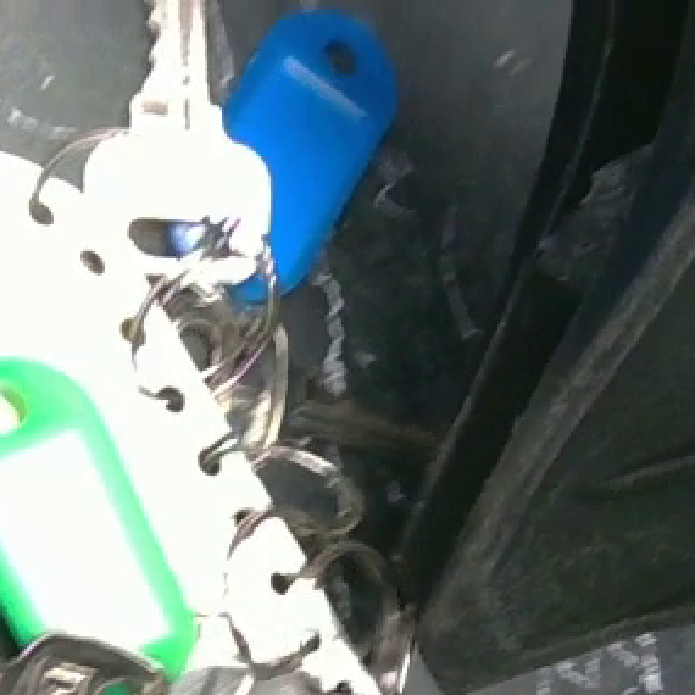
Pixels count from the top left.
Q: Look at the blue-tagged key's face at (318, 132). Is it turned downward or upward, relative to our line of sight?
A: Upward.
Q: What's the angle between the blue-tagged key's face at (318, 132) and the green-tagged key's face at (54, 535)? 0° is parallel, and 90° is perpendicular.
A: 19 degrees.
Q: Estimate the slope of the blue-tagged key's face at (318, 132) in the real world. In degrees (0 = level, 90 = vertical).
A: 3 degrees.
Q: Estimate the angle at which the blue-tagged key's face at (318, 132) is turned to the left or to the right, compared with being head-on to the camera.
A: 28 degrees to the right.
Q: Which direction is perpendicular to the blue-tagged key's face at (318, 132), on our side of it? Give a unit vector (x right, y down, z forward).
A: [0.45, -0.23, -0.86]
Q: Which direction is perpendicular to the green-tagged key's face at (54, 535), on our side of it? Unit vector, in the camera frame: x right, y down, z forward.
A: [0.21, -0.04, -0.98]
